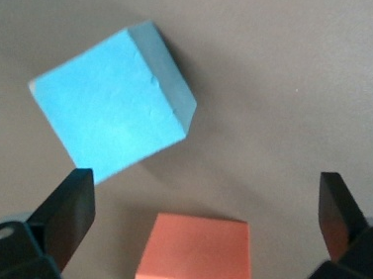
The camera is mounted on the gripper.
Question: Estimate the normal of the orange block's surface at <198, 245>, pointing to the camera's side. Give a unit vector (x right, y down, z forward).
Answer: x=0.09, y=-0.92, z=-0.37

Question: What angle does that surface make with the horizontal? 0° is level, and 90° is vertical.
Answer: 90°

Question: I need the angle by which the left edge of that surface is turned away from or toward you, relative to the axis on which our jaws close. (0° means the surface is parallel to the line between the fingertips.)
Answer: 8° toward

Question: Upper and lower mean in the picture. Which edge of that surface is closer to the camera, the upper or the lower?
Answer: Lower

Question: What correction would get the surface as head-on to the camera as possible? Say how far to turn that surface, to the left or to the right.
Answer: Turn it 8° left

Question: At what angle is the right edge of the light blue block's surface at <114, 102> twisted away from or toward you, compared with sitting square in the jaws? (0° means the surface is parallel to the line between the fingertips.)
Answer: 1° toward

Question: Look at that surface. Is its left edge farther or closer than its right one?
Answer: Farther

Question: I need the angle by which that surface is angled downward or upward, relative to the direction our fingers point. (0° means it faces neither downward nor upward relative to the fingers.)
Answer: 2° down

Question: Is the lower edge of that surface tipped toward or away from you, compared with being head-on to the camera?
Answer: Away

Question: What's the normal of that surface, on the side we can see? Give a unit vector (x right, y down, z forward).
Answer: x=-0.14, y=0.35, z=-0.93

